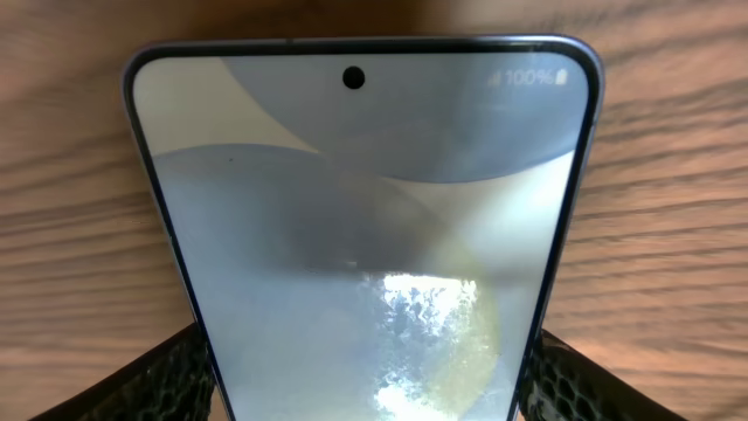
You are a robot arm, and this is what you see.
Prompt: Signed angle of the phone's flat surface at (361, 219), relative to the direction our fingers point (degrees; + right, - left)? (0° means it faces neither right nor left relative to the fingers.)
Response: -4

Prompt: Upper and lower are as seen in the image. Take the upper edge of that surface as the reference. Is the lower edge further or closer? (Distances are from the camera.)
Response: Further.

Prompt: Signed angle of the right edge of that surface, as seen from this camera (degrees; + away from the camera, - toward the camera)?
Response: -6

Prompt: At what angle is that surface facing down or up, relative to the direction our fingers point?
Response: Down by 3°.

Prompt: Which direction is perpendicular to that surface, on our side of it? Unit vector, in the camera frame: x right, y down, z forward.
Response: x=-0.07, y=0.49, z=-0.87

